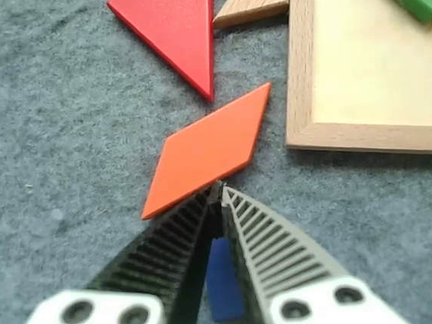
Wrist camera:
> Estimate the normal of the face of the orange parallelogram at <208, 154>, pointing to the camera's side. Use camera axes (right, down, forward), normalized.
x=-0.18, y=-0.17, z=-0.97
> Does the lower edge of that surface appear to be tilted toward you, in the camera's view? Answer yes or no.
Yes
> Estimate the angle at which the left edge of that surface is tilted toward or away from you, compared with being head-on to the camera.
12 degrees away from me
